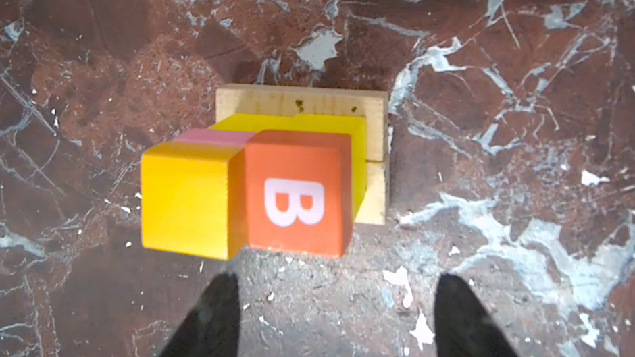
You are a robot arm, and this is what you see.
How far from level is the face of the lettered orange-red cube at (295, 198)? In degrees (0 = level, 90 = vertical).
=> 2 degrees
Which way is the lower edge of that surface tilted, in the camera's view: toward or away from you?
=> away from me
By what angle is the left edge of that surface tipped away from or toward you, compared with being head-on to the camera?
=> 21 degrees away from me
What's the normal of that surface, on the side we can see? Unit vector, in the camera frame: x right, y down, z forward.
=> [-0.29, 0.30, -0.91]
